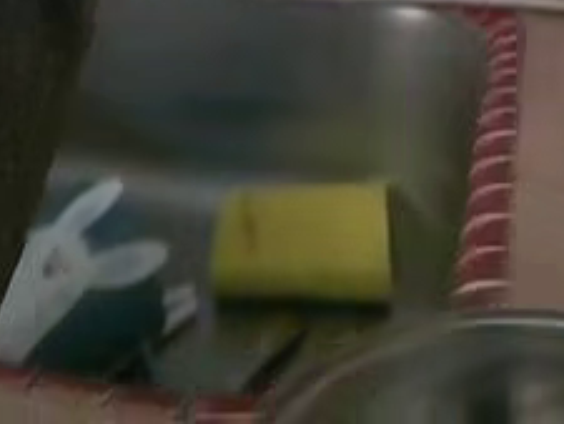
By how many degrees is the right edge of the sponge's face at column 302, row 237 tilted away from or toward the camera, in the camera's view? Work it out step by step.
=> Normal (right, down, forward): [-0.09, -0.68, -0.72]
Result: 6° toward the camera
